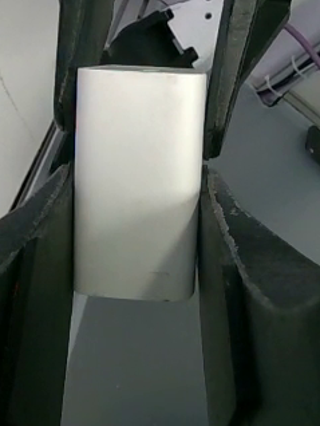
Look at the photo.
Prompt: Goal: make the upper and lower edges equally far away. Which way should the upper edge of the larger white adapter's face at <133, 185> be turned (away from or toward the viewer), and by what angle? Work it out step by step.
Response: Normal (right, down, forward): (-0.03, 0.23, -0.97)
Result: Turn it away from the viewer by 10°

